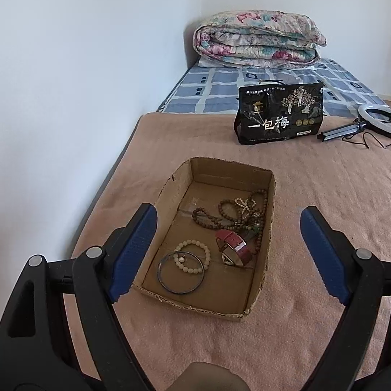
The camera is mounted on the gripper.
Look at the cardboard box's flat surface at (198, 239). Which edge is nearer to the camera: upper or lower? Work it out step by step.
Normal (right, down, forward): (-0.10, -0.66, -0.75)
Result: Lower

